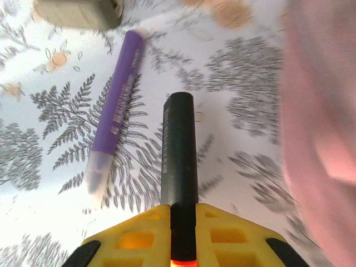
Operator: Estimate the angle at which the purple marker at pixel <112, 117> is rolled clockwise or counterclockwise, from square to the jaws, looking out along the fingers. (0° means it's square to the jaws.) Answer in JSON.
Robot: {"direction": "clockwise", "degrees": 15}
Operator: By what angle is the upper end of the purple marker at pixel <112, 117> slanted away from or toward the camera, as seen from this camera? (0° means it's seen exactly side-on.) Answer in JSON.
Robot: {"direction": "away", "degrees": 14}
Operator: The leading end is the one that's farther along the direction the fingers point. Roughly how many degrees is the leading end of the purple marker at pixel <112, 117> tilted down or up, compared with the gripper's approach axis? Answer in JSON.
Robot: {"direction": "up", "degrees": 52}
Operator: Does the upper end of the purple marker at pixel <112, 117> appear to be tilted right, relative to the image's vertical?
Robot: Yes.
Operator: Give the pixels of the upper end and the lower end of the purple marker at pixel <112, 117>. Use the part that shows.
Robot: <137, 30> and <89, 204>
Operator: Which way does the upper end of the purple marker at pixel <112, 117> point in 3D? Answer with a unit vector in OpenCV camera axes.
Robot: [0.20, -0.96, 0.21]
